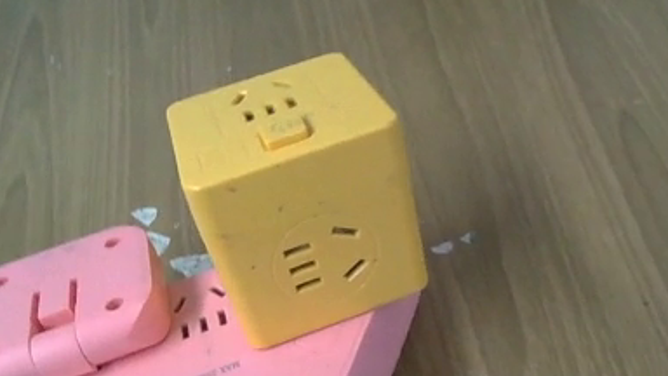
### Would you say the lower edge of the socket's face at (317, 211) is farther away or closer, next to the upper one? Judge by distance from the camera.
farther away

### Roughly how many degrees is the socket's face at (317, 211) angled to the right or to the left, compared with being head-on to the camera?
to the right by 16°

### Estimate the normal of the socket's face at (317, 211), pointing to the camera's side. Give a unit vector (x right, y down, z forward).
x=0.26, y=0.44, z=-0.86

